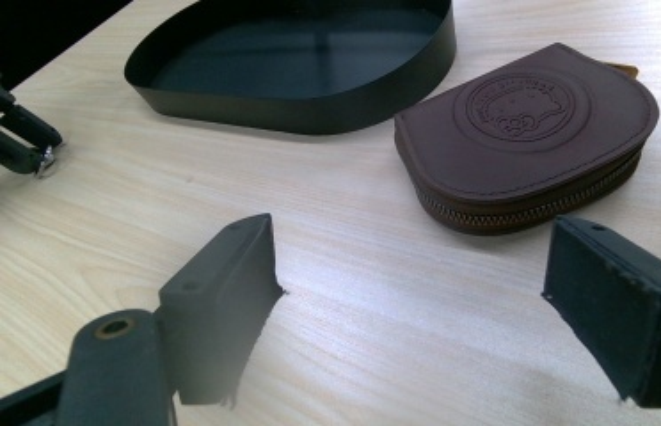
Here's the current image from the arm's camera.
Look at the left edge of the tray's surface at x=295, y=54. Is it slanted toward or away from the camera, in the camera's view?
Away.

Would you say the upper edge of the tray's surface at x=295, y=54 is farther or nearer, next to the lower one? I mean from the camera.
Farther.

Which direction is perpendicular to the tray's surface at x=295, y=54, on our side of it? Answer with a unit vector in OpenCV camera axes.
(-0.37, -0.57, -0.73)

